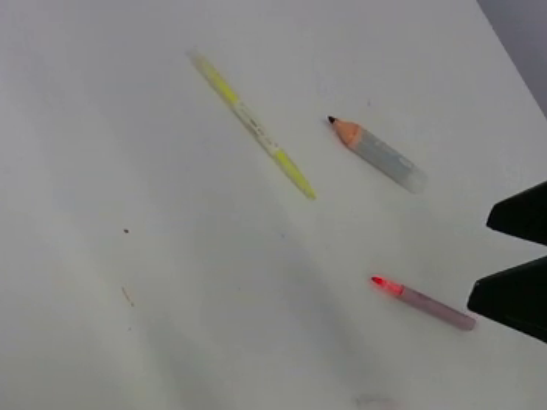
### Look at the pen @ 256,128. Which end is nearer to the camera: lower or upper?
the lower end

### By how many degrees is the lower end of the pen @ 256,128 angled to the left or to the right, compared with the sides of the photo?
to the right by 40°

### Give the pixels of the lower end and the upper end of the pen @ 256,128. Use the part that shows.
314,198 and 191,51

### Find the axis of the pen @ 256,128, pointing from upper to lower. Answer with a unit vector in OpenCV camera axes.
x=0.64, y=0.75, z=-0.20

